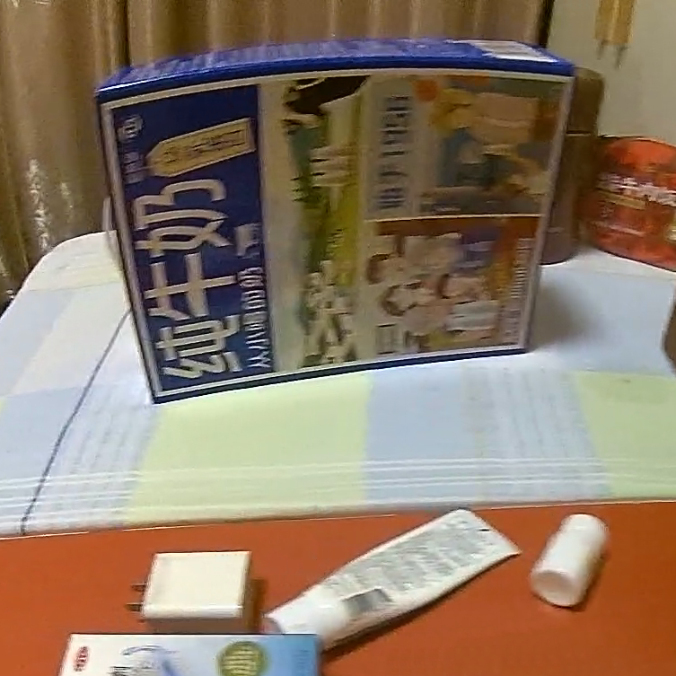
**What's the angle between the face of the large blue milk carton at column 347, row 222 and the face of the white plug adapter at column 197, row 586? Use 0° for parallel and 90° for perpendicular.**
89 degrees

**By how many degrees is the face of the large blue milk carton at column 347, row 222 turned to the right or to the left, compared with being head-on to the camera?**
to the right by 9 degrees

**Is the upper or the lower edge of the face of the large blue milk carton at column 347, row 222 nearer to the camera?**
the upper edge

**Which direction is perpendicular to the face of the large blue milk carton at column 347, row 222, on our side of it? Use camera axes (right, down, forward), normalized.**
(0.15, 0.53, -0.83)

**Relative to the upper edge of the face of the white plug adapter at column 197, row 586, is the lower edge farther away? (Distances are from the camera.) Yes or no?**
no

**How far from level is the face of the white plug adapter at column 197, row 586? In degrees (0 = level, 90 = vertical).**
1 degree

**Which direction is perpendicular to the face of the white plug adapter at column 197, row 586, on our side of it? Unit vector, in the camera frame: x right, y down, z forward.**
(-0.05, -0.85, -0.52)

